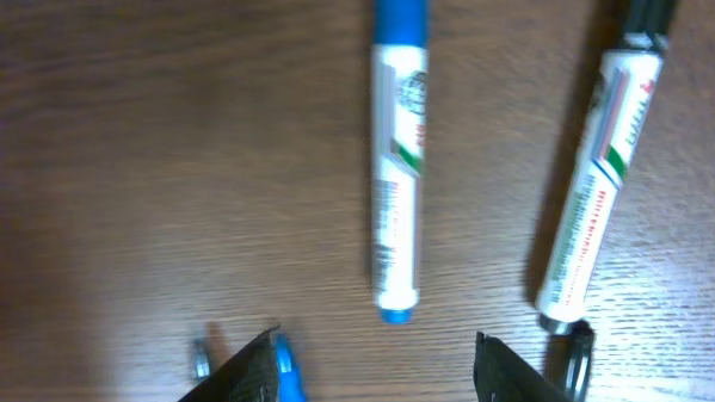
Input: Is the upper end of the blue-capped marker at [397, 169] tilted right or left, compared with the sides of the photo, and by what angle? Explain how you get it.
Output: Ends: upper [400, 0]; lower [393, 323]
Result: Right by 1°.
